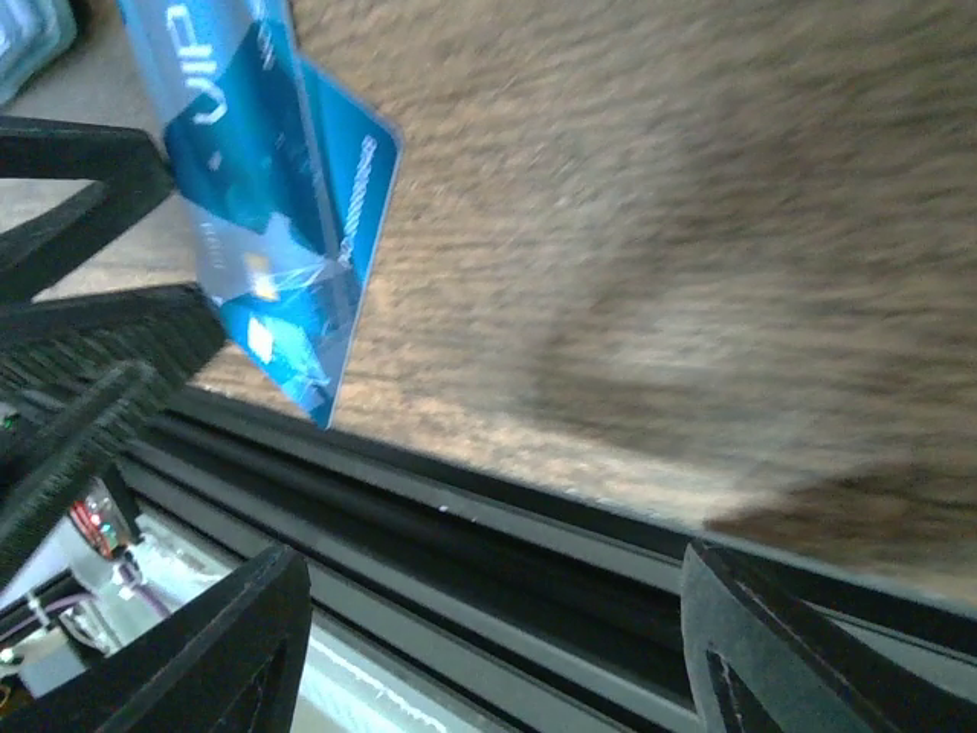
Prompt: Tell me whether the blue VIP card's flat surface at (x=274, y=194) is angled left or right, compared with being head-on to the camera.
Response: Left.

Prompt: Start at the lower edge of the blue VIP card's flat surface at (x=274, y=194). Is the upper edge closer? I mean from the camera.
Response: Yep.

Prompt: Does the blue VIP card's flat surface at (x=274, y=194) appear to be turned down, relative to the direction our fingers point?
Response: Yep.

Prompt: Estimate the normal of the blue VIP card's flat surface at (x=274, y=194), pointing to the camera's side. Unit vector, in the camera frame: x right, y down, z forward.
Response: (-0.58, 0.46, -0.68)

